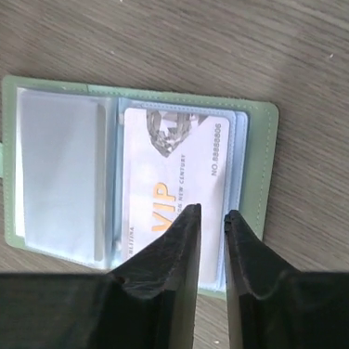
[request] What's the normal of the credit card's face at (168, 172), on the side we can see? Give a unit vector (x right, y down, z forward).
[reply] (-0.37, 0.20, -0.91)
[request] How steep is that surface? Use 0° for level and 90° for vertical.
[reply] 1 deg.
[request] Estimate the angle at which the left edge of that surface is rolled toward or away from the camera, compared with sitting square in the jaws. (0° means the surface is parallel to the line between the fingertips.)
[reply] 15 deg away from the camera.
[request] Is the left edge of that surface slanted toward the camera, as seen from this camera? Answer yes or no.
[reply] No.
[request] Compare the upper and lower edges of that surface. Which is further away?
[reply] The lower edge.
